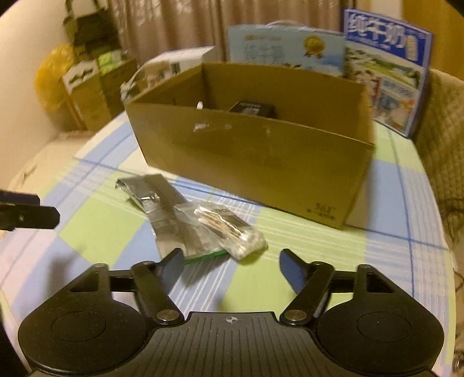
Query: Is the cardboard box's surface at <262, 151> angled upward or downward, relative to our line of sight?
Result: Down.
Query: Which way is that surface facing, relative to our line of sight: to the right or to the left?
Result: Left.
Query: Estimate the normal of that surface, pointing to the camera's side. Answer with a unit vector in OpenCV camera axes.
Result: x=-0.47, y=0.67, z=-0.58
